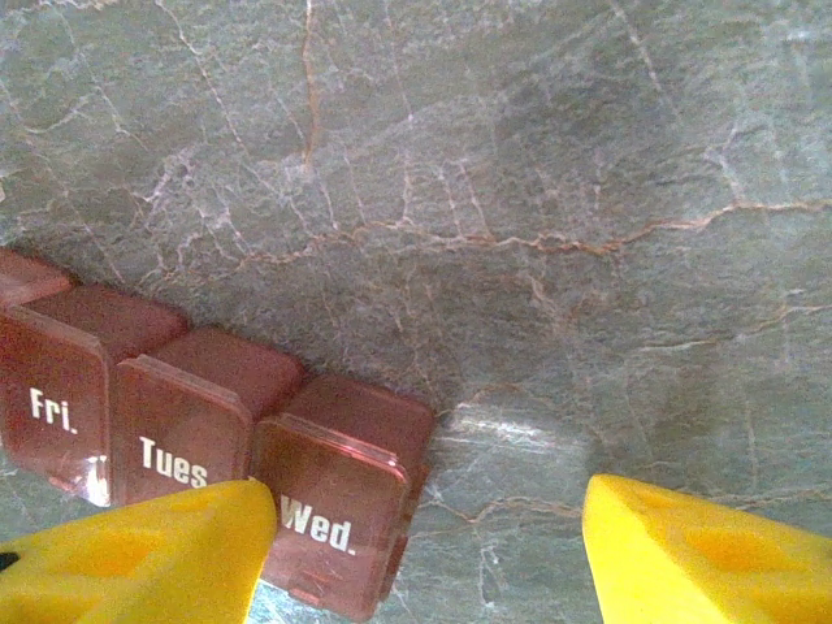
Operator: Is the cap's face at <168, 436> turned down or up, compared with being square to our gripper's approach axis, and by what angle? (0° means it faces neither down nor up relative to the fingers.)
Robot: 8 deg up.
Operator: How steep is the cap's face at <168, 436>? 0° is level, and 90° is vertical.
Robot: 1 deg.
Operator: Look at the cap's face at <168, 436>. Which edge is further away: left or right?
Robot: The left edge.
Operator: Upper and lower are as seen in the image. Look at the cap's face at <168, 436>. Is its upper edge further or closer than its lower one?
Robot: Closer.
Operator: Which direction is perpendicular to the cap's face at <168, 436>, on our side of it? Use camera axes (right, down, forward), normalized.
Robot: (-0.27, 0.31, -0.91)
